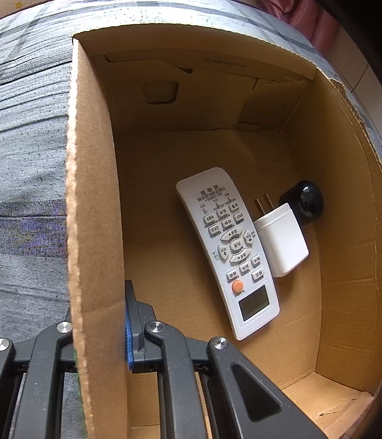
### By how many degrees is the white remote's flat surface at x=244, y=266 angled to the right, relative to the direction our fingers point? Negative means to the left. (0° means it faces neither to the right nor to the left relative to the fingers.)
-9

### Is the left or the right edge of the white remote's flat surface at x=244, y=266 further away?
the right edge

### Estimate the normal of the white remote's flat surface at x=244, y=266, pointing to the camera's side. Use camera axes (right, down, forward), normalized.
(0.25, -0.18, -0.95)

